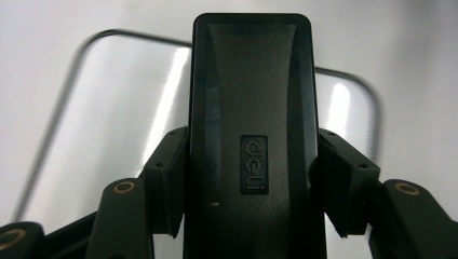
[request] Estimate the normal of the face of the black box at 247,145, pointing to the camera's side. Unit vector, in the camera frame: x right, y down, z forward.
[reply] x=0.01, y=-0.20, z=-0.98
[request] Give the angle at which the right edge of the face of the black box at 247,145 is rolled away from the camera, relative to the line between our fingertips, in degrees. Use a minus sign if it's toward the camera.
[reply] 1
